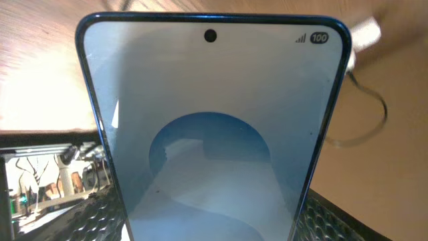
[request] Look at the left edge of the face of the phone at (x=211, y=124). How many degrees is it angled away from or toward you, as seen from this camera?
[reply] 4° away from me
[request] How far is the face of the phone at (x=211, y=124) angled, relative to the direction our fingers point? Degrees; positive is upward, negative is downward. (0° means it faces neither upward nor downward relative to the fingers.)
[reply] -2
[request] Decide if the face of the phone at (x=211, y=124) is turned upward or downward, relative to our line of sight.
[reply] downward
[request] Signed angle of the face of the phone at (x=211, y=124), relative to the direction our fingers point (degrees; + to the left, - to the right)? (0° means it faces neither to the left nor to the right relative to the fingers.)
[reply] 3
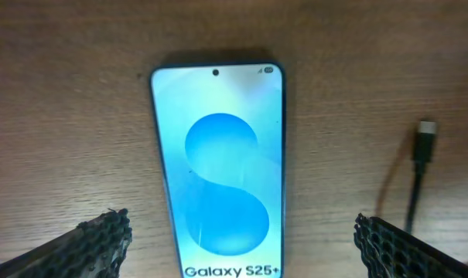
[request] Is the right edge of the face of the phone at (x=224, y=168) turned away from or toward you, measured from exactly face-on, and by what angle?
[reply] 6° toward me
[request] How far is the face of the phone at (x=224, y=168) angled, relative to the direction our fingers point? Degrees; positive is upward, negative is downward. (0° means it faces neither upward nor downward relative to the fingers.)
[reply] 7
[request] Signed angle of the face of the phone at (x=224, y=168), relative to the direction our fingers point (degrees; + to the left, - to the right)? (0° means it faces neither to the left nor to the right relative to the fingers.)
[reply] 0
